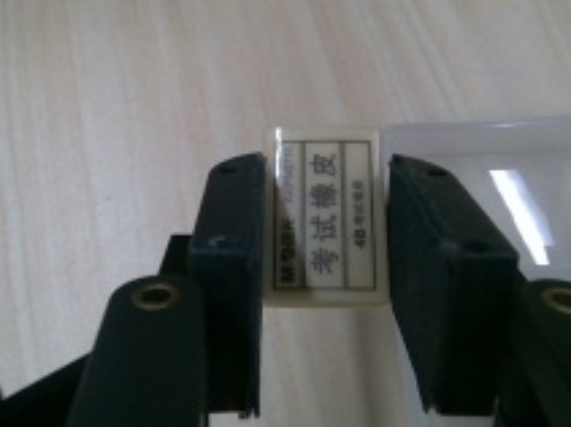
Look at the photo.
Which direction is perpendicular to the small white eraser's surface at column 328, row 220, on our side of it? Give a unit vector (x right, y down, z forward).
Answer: x=0.07, y=-0.20, z=-0.98
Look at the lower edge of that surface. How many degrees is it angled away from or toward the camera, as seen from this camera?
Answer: toward by 11°
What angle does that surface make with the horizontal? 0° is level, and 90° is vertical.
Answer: 6°
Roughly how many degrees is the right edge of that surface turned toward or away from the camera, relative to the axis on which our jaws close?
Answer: away by 2°
